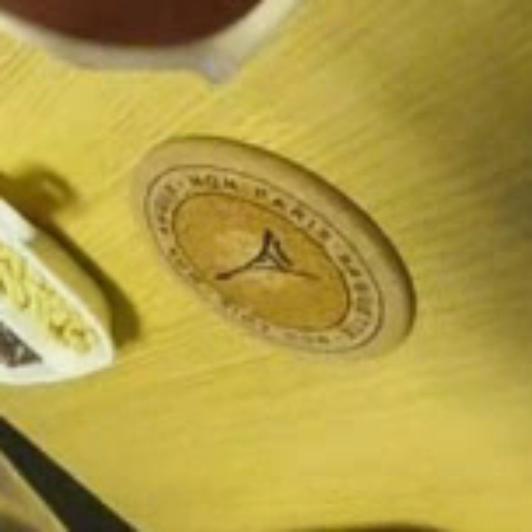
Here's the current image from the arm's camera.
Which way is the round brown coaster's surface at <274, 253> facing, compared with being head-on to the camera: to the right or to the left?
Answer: to the left
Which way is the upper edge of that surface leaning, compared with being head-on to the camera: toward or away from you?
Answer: toward me
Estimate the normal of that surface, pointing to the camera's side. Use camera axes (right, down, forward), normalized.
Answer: x=-0.53, y=0.62, z=-0.57
